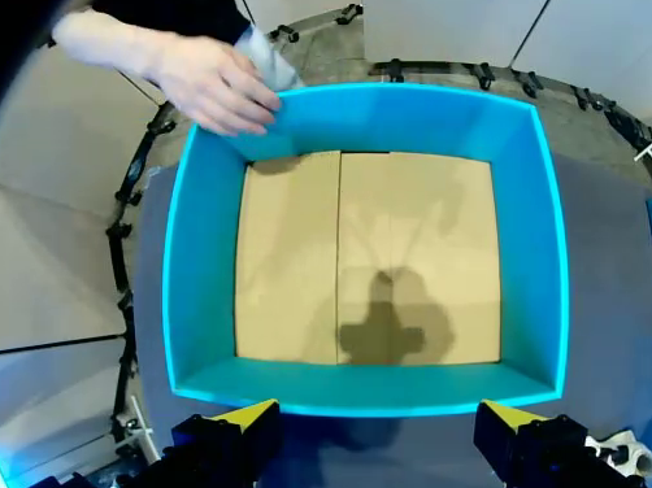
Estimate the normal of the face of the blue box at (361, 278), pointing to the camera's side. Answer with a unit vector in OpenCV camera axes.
(-0.18, -0.19, -0.96)
